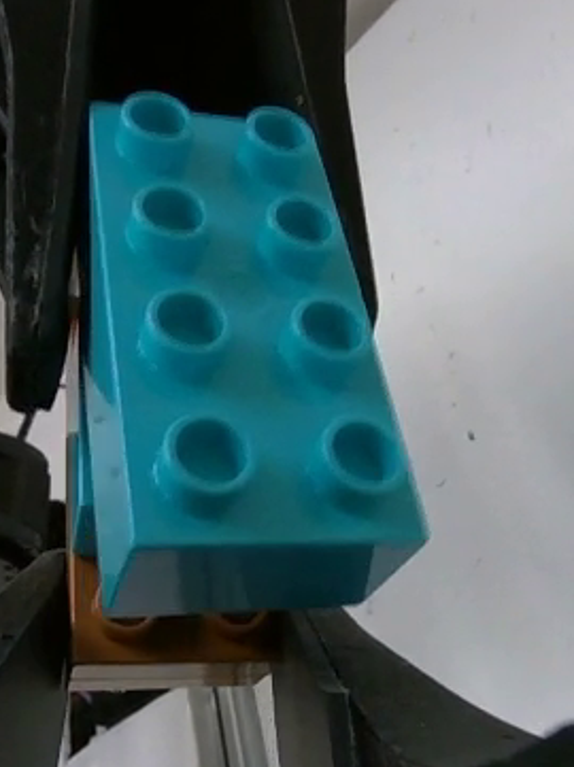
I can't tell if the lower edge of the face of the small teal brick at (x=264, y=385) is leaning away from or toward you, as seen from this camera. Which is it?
toward me
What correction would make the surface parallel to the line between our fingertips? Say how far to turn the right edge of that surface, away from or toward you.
turn it 10° toward me
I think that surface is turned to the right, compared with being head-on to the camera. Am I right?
yes
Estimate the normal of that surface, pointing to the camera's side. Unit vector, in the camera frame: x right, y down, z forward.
x=0.25, y=-0.58, z=-0.77
